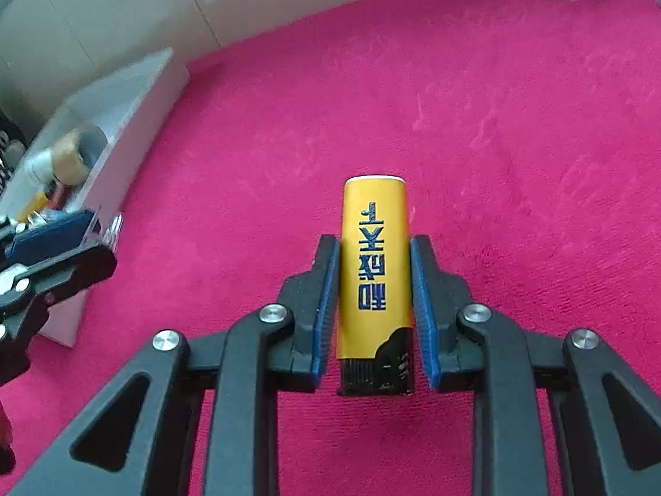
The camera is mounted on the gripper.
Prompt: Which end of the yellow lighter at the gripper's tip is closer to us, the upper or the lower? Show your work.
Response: Ends: upper (372, 175); lower (375, 395)
Axis, lower to upper (right, down, forward): x=0.05, y=-0.94, z=0.34
Result: Lower

